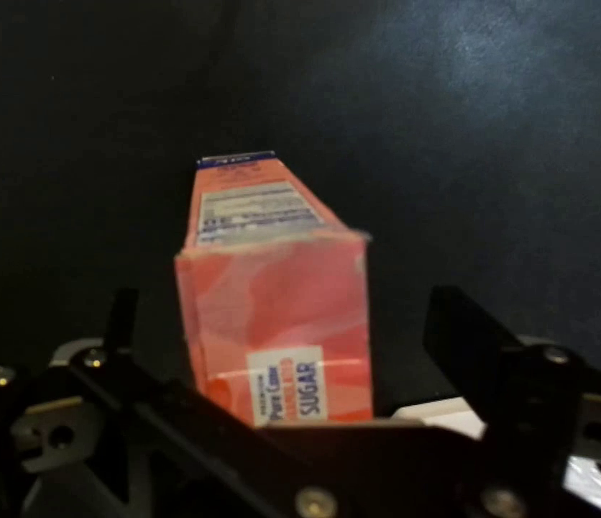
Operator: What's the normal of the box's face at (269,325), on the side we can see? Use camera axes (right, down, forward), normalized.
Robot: (0.11, 0.31, -0.95)
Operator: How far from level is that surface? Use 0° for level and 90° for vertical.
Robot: 2°
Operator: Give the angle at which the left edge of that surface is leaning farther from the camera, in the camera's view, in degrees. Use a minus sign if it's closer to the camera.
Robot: -3
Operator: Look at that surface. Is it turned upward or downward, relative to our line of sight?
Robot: down
